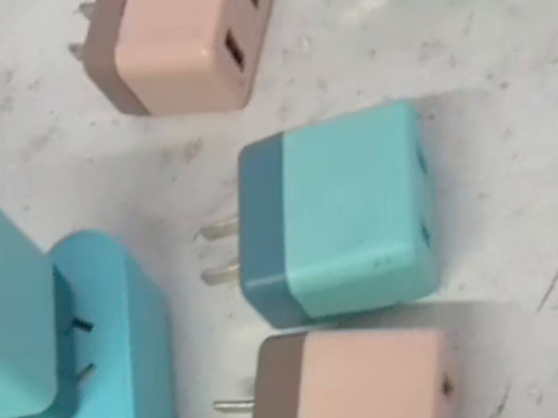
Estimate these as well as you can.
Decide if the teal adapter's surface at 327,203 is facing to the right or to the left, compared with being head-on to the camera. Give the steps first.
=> Normal (right, down, forward): x=-0.36, y=-0.46, z=-0.82
Result: Left.
